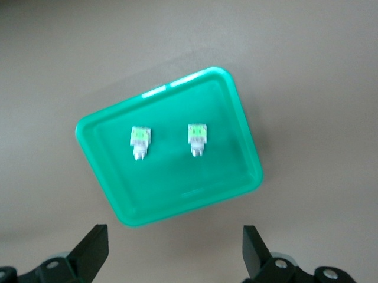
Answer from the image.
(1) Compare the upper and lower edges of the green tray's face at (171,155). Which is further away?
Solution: lower
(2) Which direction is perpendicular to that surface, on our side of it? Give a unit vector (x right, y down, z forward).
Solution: [-0.06, 0.24, -0.97]
